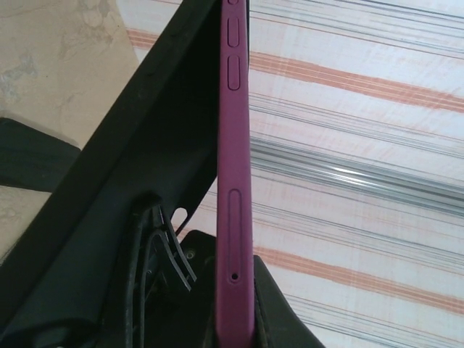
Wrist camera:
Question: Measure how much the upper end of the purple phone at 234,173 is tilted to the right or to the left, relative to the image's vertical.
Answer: 0°

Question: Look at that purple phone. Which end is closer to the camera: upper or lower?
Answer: The lower end

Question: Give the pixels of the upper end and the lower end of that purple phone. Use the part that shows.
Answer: 236,0 and 233,347

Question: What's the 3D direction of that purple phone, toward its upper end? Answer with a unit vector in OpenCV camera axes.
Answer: x=0.01, y=-0.94, z=0.35

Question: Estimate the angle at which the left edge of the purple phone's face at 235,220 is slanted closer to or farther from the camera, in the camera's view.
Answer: 3° closer to the camera

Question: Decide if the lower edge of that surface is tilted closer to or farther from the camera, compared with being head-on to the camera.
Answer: Closer to the camera

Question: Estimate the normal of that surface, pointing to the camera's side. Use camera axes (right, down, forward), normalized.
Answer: x=0.04, y=-0.35, z=-0.94

